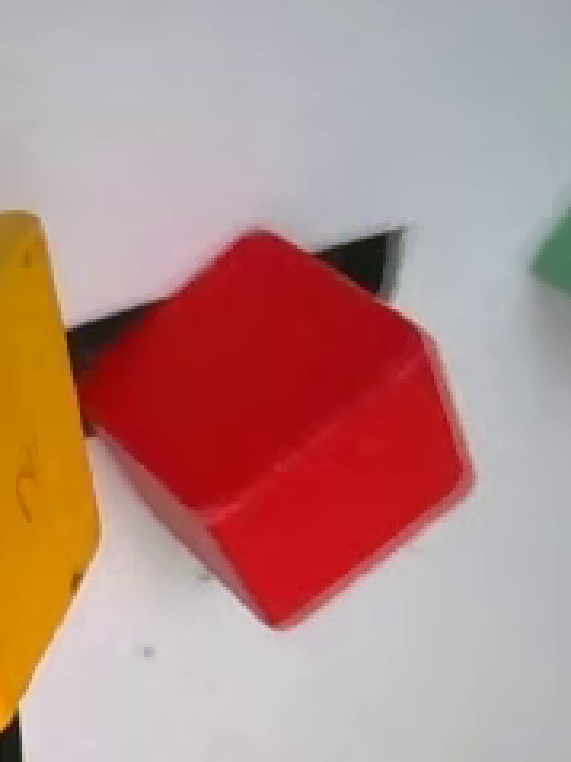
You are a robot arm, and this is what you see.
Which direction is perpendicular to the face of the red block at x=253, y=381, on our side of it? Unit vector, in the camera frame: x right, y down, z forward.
[-0.27, -0.57, -0.78]
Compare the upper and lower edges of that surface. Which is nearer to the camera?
The lower edge
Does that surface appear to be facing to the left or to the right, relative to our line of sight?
To the left
